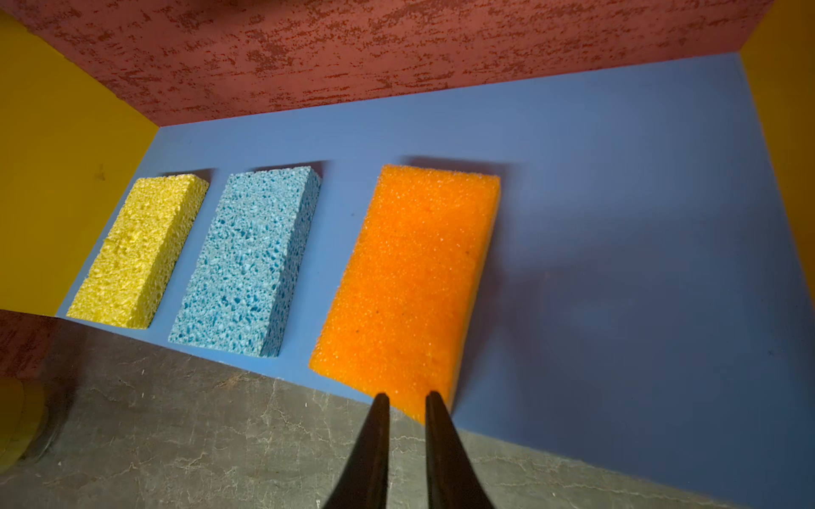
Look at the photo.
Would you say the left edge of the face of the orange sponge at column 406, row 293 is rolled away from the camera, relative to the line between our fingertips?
Yes

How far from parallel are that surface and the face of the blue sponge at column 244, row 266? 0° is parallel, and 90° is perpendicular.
2 deg

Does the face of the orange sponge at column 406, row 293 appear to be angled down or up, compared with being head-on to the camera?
Up

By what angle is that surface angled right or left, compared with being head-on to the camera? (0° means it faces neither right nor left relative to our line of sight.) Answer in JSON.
{"direction": "left", "degrees": 17}

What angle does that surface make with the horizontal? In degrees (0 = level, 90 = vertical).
2 deg

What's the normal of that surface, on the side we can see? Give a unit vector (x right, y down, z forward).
x=-0.27, y=-0.38, z=-0.88

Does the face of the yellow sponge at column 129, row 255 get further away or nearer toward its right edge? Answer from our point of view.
Nearer

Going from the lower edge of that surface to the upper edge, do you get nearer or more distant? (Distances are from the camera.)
More distant

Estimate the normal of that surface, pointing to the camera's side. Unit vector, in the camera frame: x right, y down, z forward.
x=-0.28, y=-0.35, z=-0.89

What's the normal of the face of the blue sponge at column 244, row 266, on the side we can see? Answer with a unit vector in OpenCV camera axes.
x=-0.29, y=-0.35, z=-0.89

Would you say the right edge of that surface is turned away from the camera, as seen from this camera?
No

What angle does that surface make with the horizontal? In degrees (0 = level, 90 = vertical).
1 deg

